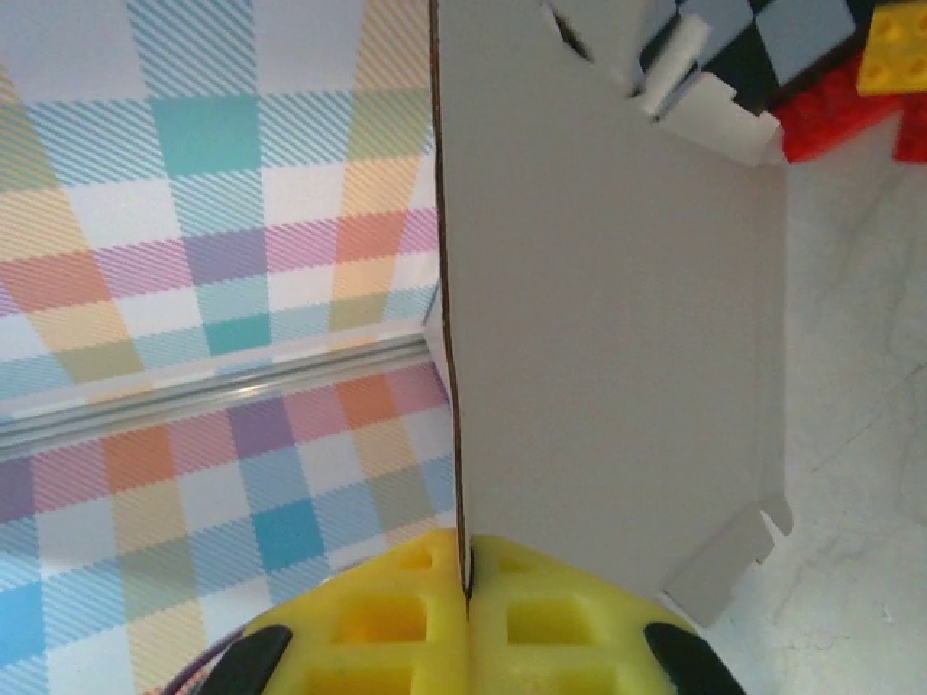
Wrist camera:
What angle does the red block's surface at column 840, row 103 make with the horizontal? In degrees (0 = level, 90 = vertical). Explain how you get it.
Normal (right, down, forward): [-0.84, 0.33, -0.42]
Up: [-0.89, 0.21, -0.40]
Result: 8°.
